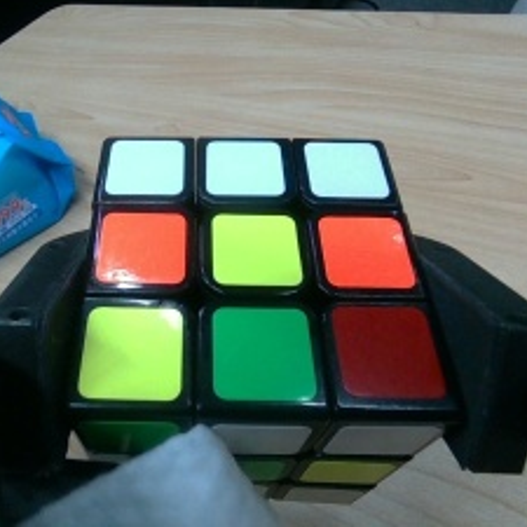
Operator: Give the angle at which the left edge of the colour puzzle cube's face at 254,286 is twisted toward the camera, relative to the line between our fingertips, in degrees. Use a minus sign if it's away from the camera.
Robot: -1
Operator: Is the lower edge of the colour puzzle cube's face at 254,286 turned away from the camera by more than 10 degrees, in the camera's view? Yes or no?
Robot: No
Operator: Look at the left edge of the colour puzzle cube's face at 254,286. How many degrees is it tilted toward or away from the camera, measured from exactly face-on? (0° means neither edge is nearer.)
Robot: 6 degrees toward
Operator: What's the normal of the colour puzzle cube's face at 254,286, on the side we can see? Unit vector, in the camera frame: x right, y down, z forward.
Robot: [0.11, -0.54, -0.84]
